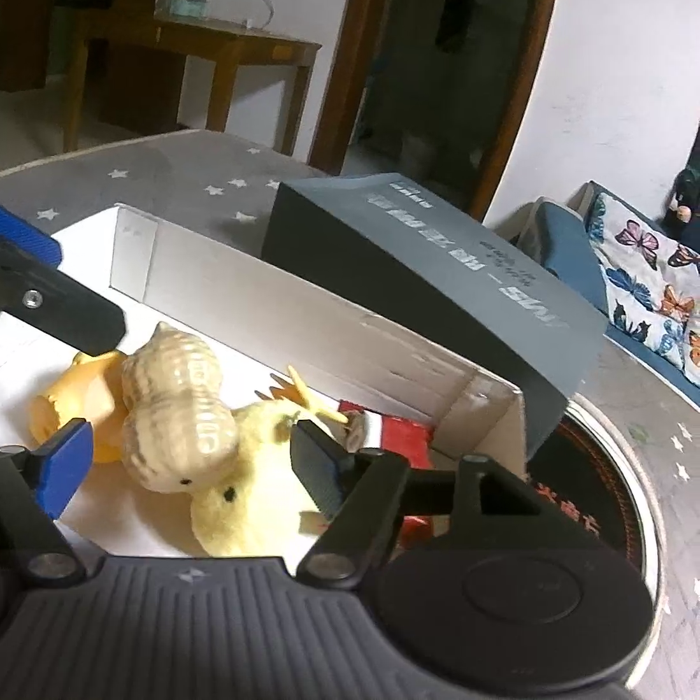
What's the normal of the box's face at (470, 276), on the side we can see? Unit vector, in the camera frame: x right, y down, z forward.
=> (0.35, -0.74, -0.58)
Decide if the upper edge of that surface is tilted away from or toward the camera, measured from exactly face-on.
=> away from the camera
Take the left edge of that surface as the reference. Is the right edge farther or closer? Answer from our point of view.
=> farther
